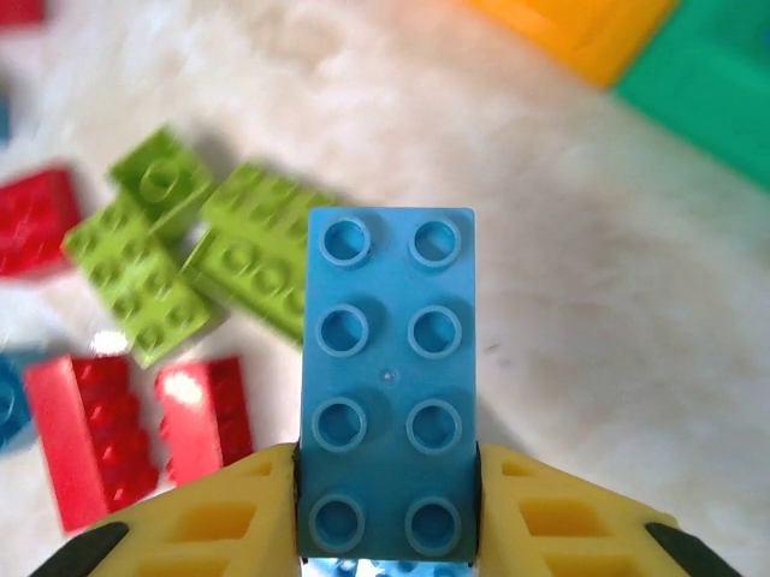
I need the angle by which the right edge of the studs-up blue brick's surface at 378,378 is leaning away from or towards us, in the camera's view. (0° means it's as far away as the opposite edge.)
2° towards
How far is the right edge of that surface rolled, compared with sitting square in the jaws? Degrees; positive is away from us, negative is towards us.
-2
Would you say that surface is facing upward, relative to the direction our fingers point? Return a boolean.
True
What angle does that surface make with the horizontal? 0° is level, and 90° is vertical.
5°
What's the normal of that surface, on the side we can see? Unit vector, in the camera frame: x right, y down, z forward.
x=-0.03, y=-0.14, z=-0.99
